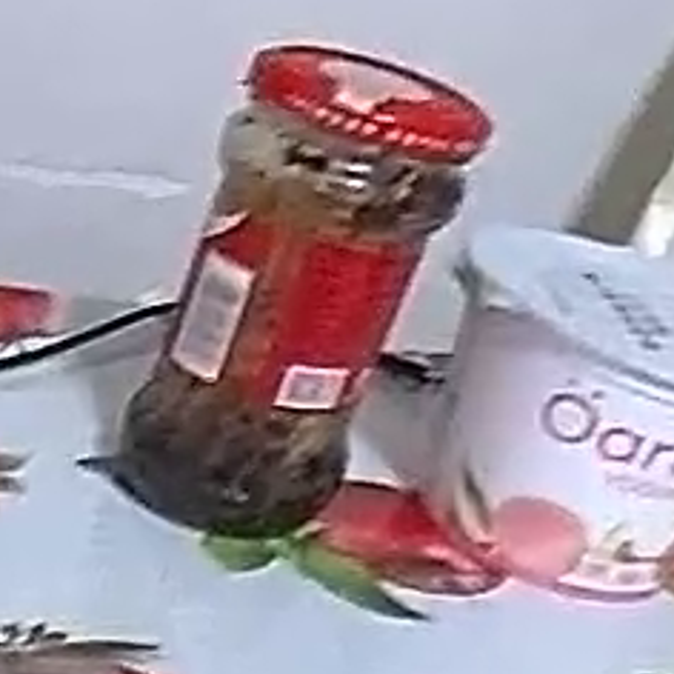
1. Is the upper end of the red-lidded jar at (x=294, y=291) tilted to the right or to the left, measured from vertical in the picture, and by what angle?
to the right by 20°
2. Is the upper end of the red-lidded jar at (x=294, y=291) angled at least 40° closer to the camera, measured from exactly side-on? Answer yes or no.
no
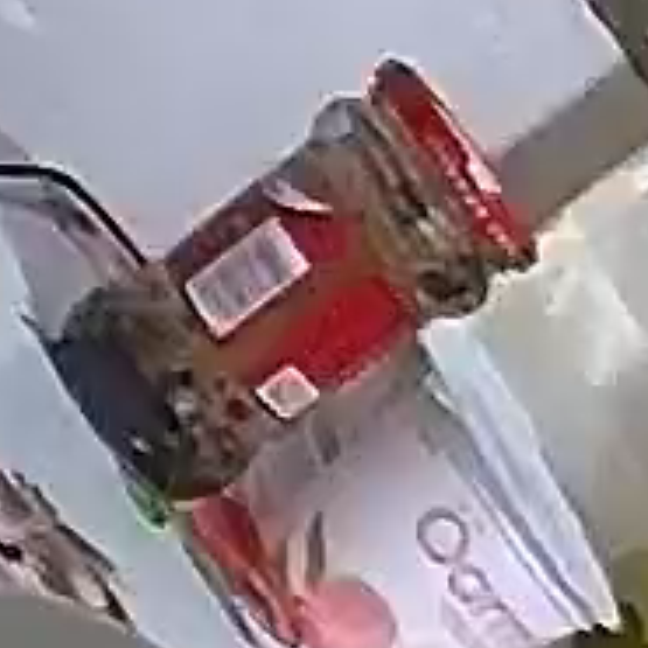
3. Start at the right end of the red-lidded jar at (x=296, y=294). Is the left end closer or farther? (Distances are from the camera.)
farther
